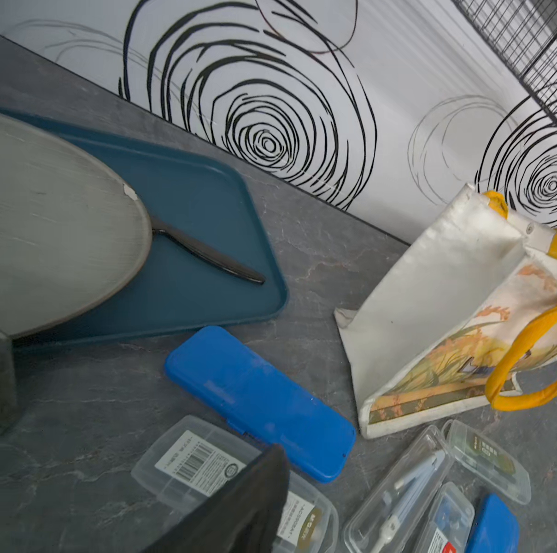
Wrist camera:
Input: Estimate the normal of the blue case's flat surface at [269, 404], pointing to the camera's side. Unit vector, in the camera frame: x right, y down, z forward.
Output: [0.30, -0.58, -0.75]
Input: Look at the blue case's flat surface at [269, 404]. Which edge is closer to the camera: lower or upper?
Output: The lower edge
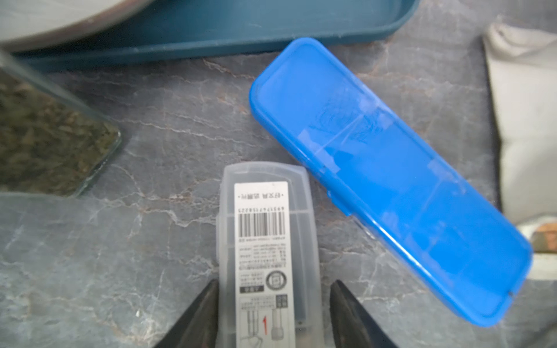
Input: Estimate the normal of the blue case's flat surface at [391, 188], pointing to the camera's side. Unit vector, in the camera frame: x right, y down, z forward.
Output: [0.08, -0.13, -0.99]
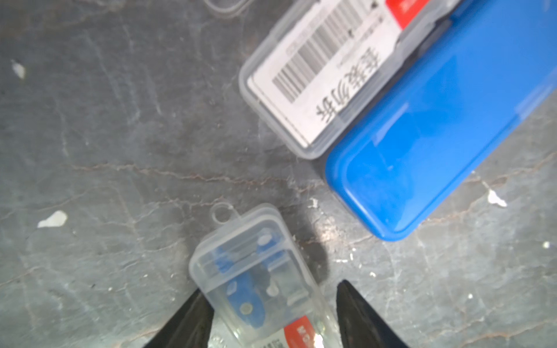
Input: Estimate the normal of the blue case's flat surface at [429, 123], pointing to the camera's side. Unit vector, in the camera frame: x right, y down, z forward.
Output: [0.14, 0.18, -0.97]
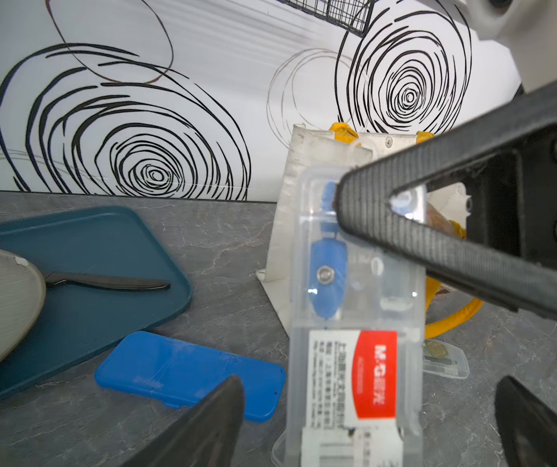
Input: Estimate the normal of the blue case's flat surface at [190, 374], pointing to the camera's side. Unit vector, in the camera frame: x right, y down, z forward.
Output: [0.11, -0.77, -0.63]
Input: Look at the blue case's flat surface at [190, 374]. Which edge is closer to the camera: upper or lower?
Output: The lower edge
